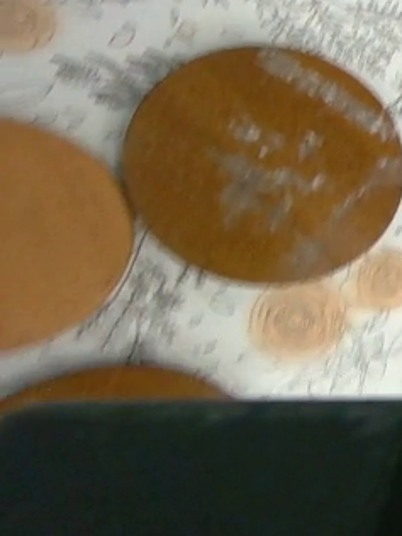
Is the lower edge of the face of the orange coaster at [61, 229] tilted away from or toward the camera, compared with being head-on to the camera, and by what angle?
toward by 4°
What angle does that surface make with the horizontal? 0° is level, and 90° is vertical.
1°
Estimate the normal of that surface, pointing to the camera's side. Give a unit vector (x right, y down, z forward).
(0.01, -0.02, -1.00)
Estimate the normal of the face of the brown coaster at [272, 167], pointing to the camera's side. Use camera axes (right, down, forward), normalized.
(0.02, -0.02, -1.00)
